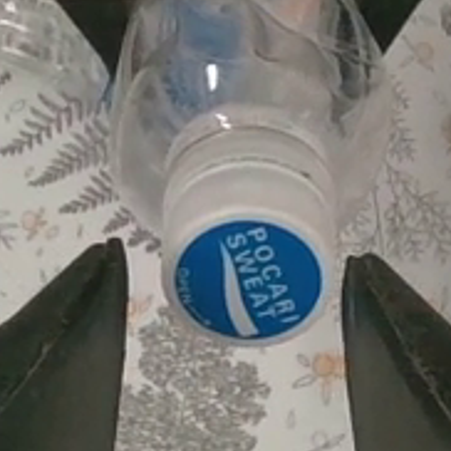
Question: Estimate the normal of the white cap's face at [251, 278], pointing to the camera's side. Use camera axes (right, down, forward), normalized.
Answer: [0.02, 0.51, -0.86]

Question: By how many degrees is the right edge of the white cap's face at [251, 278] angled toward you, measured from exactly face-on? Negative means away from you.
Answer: -3

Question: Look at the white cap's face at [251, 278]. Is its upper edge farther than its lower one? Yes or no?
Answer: No

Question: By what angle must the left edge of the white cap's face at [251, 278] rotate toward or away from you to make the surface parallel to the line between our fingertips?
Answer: Turn it away from me by 2 degrees

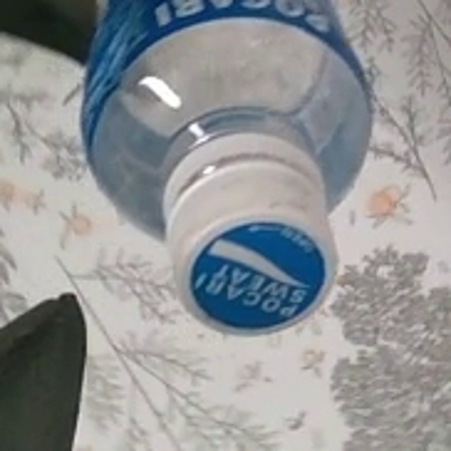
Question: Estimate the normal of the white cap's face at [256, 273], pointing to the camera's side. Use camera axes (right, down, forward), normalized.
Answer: [0.09, 0.53, -0.84]

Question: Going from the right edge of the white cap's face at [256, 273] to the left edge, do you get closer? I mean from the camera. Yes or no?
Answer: Yes

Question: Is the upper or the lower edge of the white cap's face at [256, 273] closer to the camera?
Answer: Upper

